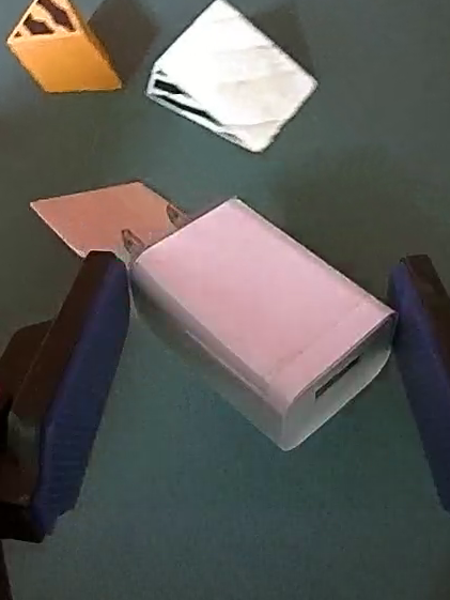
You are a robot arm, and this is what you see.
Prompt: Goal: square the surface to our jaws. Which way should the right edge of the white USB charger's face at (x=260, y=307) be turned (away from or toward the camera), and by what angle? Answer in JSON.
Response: {"turn": "away", "degrees": 8}

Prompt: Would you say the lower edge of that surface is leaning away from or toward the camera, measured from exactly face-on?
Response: Toward

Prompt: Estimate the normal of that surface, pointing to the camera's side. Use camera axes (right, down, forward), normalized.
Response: (-0.16, -0.56, -0.82)

